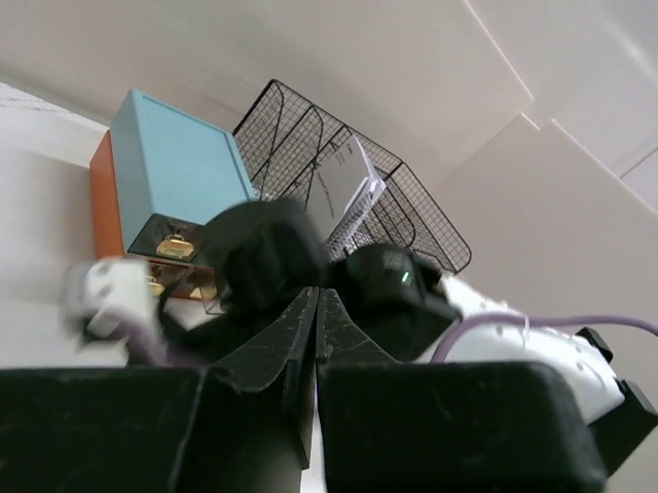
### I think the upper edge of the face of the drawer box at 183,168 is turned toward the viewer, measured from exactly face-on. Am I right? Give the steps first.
Normal (right, down, forward): (0.66, -0.61, -0.44)
Result: no

